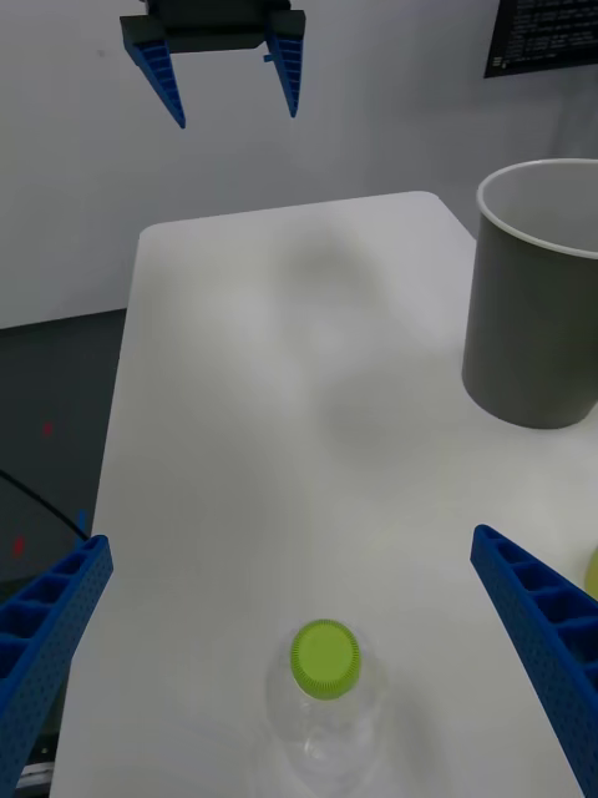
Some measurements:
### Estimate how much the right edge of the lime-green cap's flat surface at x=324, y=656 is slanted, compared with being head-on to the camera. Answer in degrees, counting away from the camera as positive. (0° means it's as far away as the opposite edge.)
-2

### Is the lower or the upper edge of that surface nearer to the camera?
the lower edge

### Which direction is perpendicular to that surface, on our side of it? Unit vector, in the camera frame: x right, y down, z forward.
[-0.07, -0.69, -0.72]

